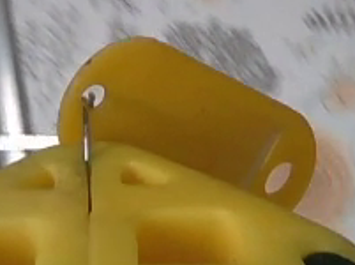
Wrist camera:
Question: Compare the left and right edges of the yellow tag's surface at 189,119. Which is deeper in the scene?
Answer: Right

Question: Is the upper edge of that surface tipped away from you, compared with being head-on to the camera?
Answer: No

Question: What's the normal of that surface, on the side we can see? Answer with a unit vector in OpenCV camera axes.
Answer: x=0.49, y=0.48, z=-0.72

